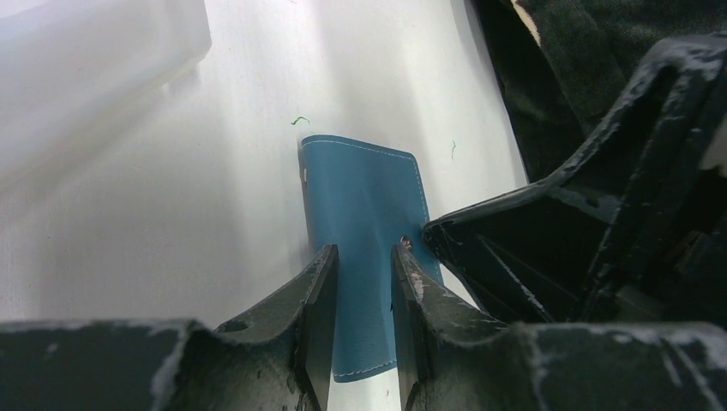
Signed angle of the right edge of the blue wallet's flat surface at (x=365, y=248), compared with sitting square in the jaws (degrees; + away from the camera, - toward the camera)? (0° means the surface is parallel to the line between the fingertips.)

39

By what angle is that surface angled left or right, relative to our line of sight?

right by 39°

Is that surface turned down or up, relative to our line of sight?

up

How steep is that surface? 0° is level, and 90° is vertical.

5°

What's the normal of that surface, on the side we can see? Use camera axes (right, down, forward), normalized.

x=0.62, y=-0.20, z=-0.76

